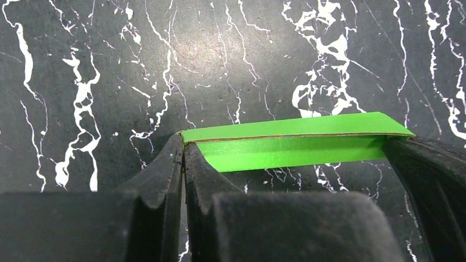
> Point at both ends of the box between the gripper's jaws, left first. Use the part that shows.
(182,155) and (413,131)
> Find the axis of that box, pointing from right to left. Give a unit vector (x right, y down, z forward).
(-0.98, 0.10, -0.18)
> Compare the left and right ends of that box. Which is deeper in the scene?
Right
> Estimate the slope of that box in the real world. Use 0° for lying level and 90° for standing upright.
1°
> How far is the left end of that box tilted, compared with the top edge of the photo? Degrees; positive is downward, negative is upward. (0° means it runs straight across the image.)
6
